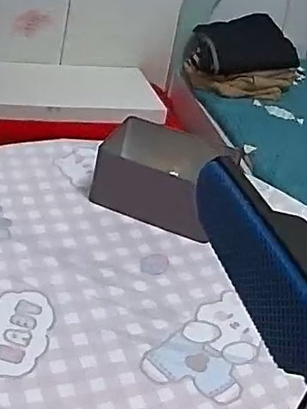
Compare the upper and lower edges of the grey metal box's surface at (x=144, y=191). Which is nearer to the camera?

Upper

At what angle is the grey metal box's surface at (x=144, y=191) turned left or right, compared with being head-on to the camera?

23 degrees left

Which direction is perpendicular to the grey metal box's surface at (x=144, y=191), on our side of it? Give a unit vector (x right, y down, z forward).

x=-0.33, y=0.48, z=-0.81

